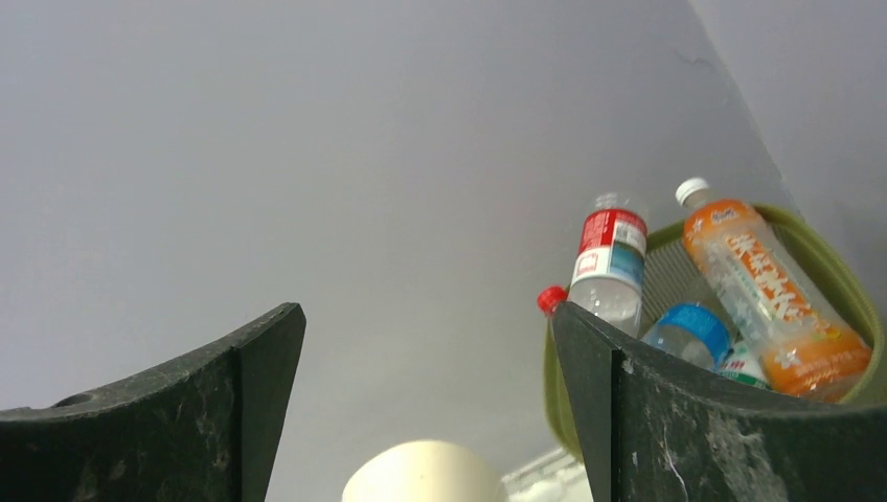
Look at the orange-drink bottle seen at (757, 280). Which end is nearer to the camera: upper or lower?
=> lower
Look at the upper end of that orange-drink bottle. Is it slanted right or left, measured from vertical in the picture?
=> left
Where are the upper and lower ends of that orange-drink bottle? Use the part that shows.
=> (689, 180) and (838, 400)
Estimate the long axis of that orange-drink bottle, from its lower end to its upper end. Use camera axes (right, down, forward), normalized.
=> (-0.11, -0.76, 0.64)
